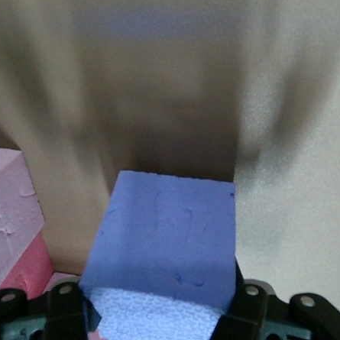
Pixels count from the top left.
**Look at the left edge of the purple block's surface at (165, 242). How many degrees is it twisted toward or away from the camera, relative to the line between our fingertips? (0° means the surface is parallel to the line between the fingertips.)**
3 degrees toward the camera

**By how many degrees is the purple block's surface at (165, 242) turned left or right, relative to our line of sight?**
1 degree left

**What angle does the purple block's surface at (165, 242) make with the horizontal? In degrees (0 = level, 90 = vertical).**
85 degrees

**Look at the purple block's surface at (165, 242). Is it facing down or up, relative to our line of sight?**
up

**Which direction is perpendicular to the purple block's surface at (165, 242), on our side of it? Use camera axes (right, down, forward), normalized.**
[0.00, -0.72, -0.69]

